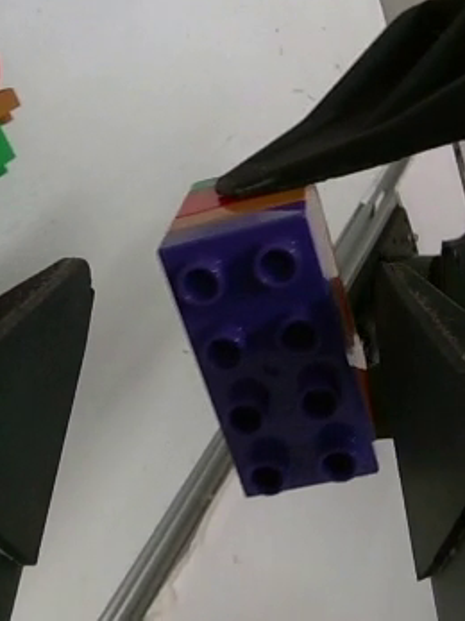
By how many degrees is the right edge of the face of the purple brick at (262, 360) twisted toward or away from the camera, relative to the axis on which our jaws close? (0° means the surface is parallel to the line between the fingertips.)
0 deg
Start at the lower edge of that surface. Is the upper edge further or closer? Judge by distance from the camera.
closer
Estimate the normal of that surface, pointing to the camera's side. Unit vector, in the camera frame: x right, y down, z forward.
(-0.05, 0.41, -0.91)
